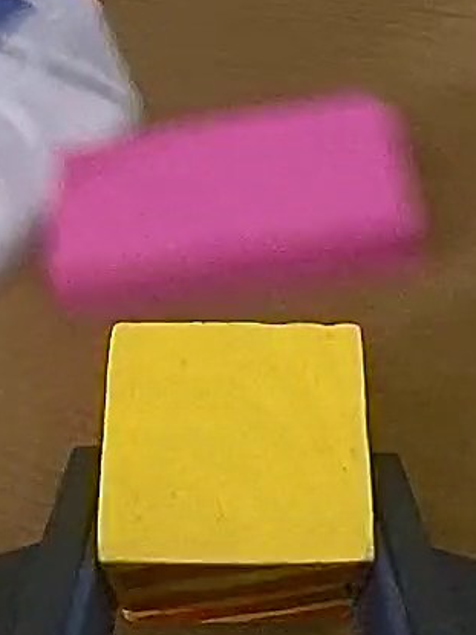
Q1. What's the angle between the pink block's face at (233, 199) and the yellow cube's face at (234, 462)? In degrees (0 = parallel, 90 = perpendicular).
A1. 5 deg

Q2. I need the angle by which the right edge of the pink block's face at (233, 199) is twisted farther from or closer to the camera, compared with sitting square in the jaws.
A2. Closer to the camera by 10 deg

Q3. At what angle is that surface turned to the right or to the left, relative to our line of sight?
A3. To the left by 12 deg

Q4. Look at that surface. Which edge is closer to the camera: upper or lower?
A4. The lower edge

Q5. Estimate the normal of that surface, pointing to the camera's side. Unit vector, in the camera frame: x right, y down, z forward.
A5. (-0.16, -0.50, -0.85)

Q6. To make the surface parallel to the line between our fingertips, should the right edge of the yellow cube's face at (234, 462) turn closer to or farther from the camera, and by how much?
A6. Turn it farther from the camera by 5 deg

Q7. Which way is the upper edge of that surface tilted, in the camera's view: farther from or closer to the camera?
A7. Farther from the camera

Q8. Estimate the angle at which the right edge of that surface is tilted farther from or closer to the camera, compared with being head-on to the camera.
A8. Closer to the camera by 6 deg

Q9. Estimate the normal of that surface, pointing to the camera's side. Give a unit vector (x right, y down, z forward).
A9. (-0.09, -0.54, -0.83)

